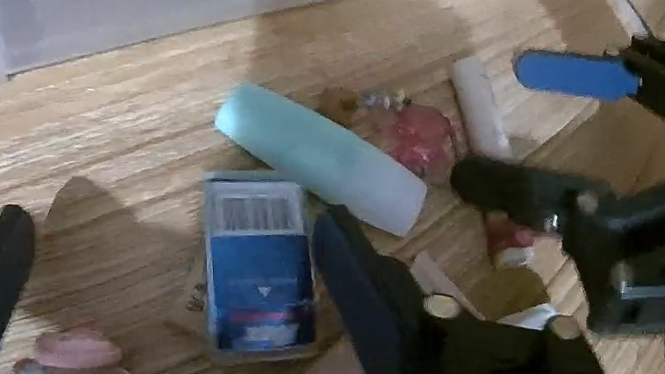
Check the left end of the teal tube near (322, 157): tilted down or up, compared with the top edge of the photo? up
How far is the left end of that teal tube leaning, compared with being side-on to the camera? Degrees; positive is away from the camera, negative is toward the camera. -1
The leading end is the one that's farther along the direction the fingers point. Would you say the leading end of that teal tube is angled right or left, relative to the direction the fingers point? left
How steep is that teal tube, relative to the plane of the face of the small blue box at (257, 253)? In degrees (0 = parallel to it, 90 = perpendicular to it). 0°
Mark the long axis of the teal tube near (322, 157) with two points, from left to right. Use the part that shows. (223, 100) and (420, 214)
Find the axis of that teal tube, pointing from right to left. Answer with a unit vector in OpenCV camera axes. [-0.86, -0.50, -0.07]
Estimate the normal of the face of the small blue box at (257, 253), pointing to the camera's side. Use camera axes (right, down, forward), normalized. [0.32, -0.41, -0.85]
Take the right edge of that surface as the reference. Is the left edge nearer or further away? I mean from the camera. nearer
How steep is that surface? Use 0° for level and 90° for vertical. 1°
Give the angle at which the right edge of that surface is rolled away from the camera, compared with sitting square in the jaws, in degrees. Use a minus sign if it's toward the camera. 1
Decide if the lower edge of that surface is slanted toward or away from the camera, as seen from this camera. toward
